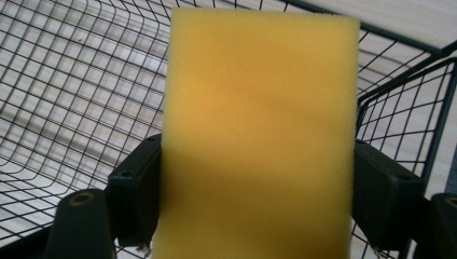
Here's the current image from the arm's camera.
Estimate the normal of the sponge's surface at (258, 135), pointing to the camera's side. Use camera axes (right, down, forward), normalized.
x=-0.01, y=-0.01, z=-1.00
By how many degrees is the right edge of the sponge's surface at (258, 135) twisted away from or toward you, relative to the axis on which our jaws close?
toward by 1 degree
